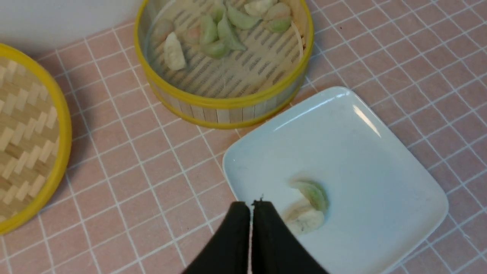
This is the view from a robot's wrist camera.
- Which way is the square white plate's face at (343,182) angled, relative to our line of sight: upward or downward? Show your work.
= Normal (right, down, forward): [0.02, -0.42, -0.91]
Result: Up.
